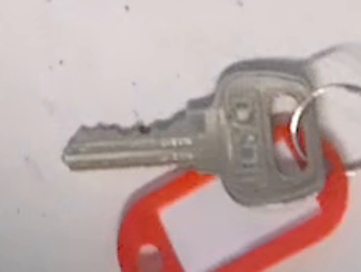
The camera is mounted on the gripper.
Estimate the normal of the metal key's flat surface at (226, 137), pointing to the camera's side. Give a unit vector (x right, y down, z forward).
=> x=-0.24, y=0.12, z=-0.96
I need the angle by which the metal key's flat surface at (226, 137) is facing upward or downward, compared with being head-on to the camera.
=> 7 deg downward
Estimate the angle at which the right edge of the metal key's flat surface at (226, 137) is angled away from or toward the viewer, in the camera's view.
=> 12 deg toward the viewer
